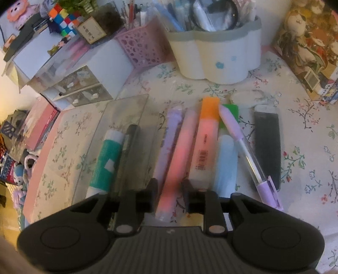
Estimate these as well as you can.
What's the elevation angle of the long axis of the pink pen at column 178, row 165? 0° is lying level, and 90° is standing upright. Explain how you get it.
Ends: upper column 192, row 109; lower column 162, row 221
Axis, lower to upper (right, down, forward): x=0.27, y=-0.86, z=0.44
Up: x=-0.32, y=-0.50, z=-0.80
Result: 0°.

